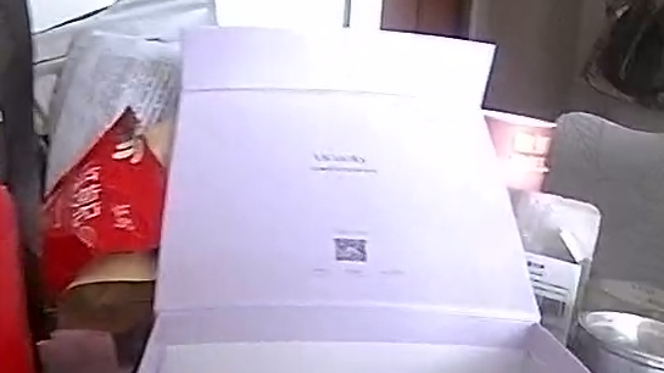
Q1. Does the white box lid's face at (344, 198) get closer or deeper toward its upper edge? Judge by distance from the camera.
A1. Deeper

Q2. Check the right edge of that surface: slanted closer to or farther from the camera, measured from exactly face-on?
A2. Farther

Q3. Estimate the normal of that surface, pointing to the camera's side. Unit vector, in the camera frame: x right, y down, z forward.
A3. (0.10, -0.74, -0.66)

